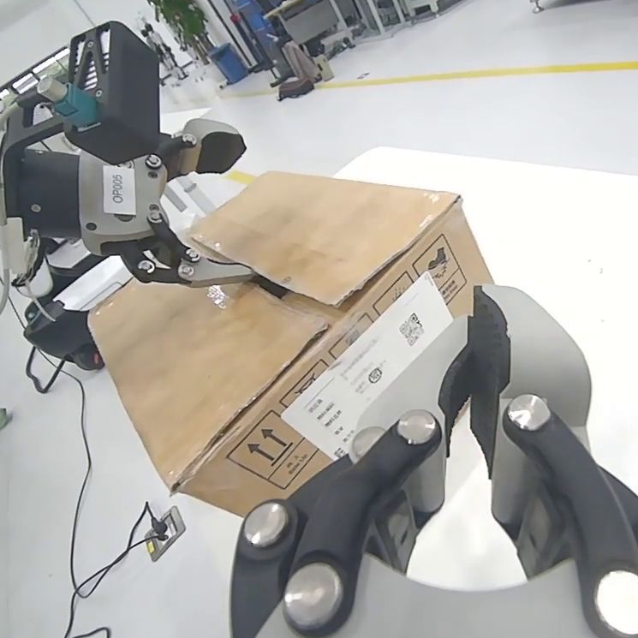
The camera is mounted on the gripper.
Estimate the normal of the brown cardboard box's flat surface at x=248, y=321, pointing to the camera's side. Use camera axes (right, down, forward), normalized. (-0.58, -0.59, -0.56)
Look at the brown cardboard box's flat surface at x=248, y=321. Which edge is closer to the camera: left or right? the right edge
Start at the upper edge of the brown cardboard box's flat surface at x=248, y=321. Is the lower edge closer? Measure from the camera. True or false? true
